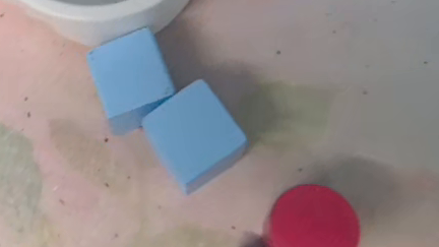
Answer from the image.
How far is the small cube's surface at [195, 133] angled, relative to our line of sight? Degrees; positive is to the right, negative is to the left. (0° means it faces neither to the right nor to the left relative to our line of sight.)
0
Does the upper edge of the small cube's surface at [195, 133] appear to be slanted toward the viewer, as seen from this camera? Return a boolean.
False
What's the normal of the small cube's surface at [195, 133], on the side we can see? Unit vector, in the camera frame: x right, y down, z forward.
x=0.04, y=-0.22, z=-0.97
